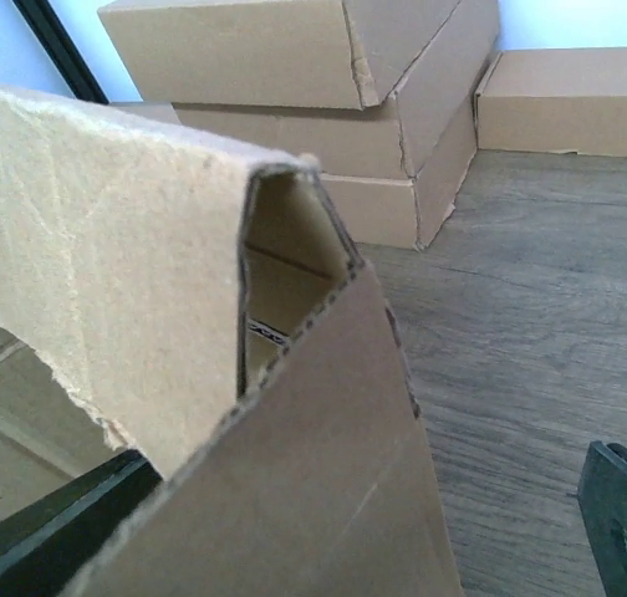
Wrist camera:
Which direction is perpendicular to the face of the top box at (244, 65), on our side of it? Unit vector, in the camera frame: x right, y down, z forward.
[-0.46, 0.73, -0.50]
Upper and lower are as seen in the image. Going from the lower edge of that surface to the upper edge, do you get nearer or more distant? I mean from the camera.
Nearer
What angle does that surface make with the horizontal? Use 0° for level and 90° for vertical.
90°
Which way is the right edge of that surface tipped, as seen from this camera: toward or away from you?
Toward me
